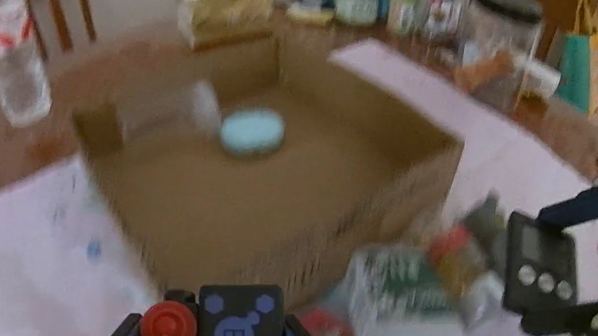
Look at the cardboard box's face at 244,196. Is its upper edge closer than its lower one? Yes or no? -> no
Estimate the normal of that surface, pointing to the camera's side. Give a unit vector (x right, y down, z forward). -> (0.04, -0.76, -0.65)
